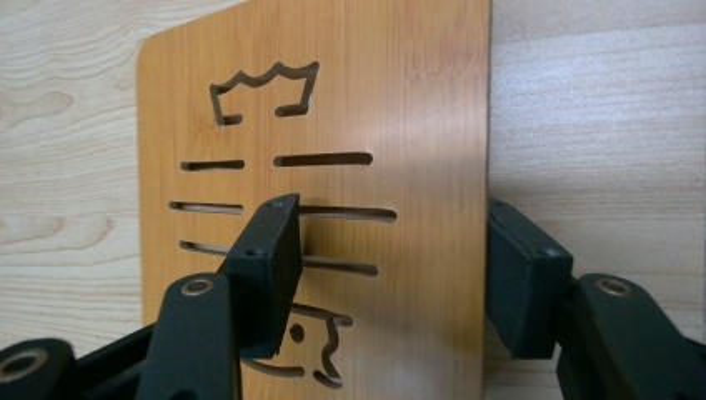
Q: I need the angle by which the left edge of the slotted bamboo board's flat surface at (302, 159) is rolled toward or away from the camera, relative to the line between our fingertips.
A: away by 25°
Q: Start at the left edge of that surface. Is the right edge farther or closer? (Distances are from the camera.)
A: closer
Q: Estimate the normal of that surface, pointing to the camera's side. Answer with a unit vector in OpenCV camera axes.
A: [-0.41, 0.02, -0.91]
